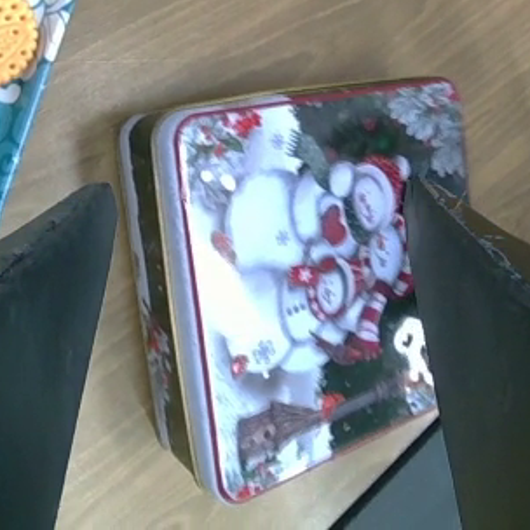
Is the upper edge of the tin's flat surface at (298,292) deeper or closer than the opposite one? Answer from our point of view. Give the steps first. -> Normal (right, down, forward): x=0.51, y=0.15, z=-0.85
Result: closer
